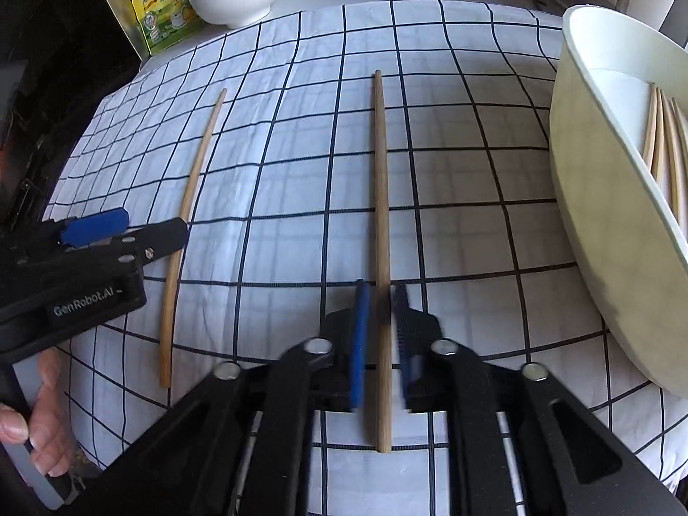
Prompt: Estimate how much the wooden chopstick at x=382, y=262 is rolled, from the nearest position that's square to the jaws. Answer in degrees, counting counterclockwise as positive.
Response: 1

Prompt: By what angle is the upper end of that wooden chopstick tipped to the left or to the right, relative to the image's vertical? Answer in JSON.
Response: {"direction": "left", "degrees": 1}

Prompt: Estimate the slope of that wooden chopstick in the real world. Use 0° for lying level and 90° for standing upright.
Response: 0°.

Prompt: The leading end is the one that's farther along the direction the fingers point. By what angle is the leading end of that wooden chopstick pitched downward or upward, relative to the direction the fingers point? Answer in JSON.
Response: {"direction": "up", "degrees": 48}

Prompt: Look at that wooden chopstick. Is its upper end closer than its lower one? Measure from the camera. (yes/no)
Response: No.

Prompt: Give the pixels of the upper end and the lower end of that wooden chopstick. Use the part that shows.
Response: x=378, y=71 and x=385, y=452

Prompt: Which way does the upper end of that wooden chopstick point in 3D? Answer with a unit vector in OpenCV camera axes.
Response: [0.03, -0.94, 0.34]

